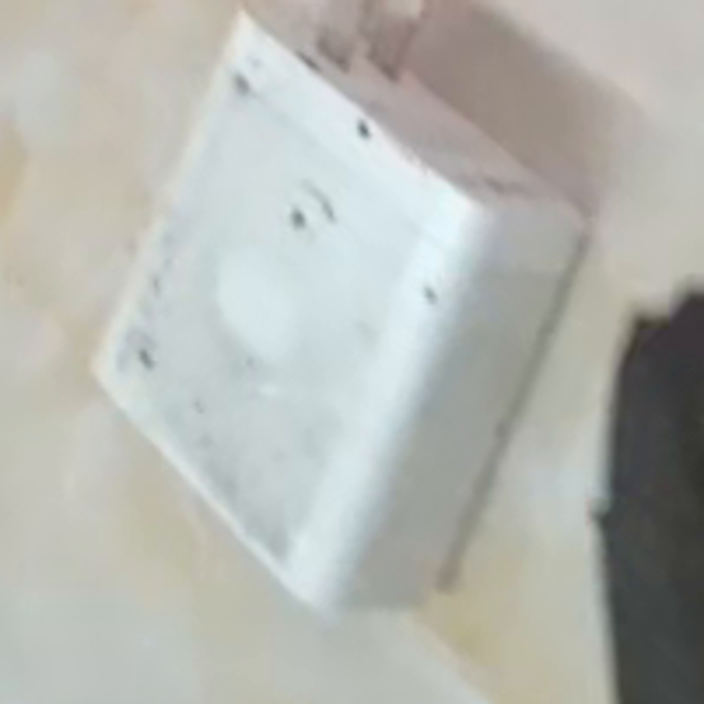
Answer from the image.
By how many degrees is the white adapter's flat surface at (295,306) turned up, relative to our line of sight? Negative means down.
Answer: 2
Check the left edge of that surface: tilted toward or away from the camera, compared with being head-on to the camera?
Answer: away
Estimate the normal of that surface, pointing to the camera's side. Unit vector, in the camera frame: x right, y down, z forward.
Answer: x=-0.60, y=-0.02, z=-0.80
